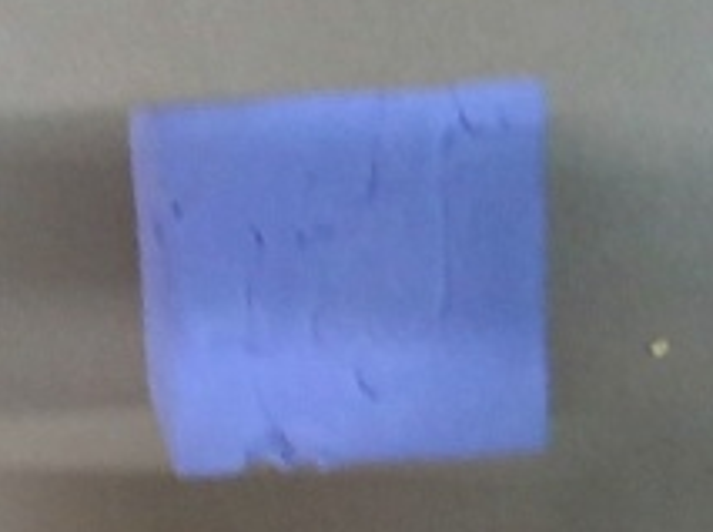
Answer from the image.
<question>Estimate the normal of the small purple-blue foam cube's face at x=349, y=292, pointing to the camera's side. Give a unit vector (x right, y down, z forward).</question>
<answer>(0.21, 0.10, -0.97)</answer>
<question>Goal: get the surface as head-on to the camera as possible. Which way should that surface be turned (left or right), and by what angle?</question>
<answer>turn it 12° left</answer>
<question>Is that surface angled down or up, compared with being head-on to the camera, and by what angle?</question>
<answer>7° down</answer>
